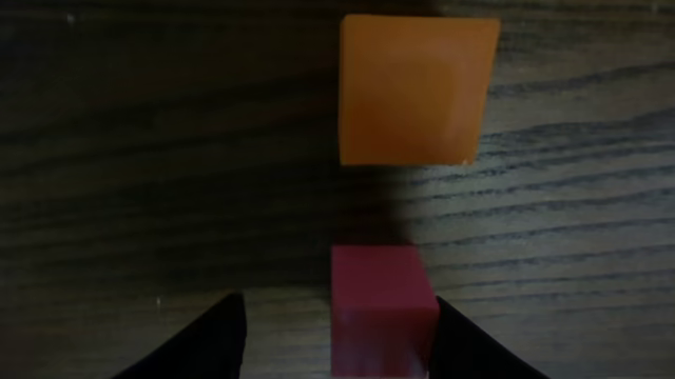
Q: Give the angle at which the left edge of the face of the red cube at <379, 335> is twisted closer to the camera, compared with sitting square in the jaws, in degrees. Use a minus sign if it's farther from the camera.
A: 5
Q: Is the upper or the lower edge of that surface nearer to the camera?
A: Upper
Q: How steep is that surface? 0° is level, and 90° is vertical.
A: 7 degrees
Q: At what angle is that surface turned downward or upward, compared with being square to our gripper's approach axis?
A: Up by 9 degrees
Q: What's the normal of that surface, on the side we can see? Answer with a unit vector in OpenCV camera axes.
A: [0.04, 0.30, -0.95]
